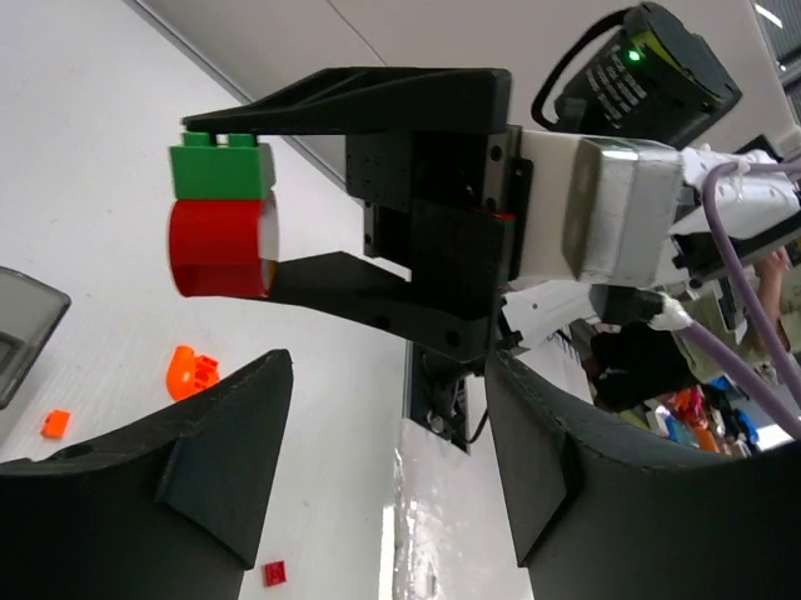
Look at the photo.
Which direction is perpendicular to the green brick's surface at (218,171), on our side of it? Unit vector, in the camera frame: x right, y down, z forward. x=0.10, y=0.32, z=-0.94
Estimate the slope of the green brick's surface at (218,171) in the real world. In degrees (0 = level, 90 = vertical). 65 degrees.
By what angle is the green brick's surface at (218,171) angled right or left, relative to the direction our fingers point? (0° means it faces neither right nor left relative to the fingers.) 8 degrees right.
